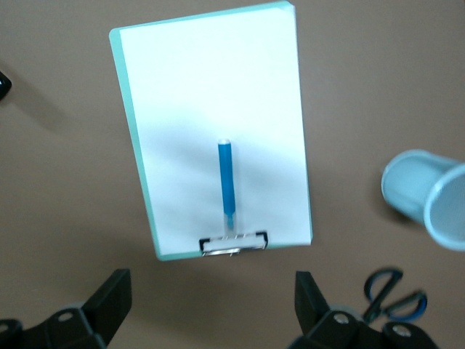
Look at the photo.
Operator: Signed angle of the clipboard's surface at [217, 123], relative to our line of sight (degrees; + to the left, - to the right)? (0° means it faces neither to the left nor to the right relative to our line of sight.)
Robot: 5
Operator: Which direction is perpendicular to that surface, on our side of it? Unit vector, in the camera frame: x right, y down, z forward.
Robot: [-0.03, 0.20, -0.98]
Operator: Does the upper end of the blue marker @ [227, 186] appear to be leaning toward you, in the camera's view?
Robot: Yes.
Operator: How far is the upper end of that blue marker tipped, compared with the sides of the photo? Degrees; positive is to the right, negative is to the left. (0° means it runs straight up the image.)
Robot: -5
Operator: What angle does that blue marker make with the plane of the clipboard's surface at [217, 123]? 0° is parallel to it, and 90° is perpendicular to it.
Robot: 3 deg.
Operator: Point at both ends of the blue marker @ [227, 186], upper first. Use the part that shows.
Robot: [223, 139] and [231, 234]
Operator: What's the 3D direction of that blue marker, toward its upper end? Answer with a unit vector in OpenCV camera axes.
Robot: [-0.07, -0.96, -0.26]
